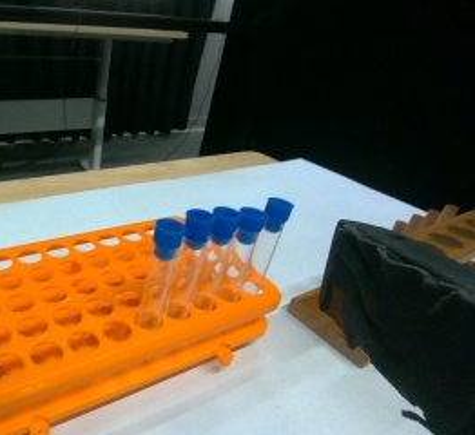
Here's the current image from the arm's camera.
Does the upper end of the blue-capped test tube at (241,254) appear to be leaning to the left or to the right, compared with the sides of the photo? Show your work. Ends: upper (255,208); lower (228,299)
Result: to the right
